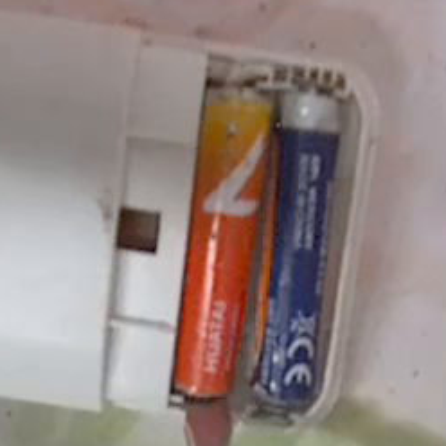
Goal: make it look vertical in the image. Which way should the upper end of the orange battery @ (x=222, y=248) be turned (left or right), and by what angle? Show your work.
Ends: upper (x=243, y=82); lower (x=202, y=407)
Result: turn it 7 deg left
